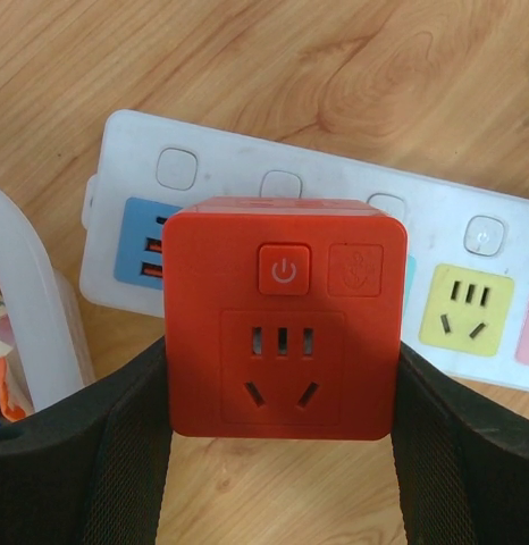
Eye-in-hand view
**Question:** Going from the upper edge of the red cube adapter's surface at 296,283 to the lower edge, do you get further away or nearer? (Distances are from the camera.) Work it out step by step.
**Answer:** Normal (right, down, forward): [-0.06, 0.18, -0.98]
Result: further away

